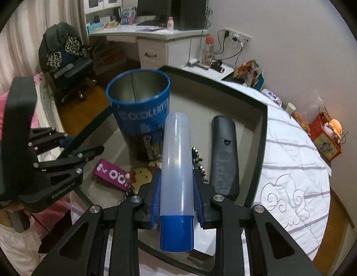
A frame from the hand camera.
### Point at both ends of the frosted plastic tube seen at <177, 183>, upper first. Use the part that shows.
<176, 112> and <177, 252>

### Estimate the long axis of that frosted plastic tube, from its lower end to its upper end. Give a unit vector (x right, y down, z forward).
x=-0.01, y=-0.78, z=0.62

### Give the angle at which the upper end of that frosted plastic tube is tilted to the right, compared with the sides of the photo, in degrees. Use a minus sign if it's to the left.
0

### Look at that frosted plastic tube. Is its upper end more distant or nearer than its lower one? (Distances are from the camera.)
More distant

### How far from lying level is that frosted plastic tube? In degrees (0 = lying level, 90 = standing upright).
3°

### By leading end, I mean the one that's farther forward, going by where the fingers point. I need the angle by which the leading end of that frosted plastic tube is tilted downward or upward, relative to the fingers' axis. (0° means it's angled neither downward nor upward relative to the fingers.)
Upward by 37°

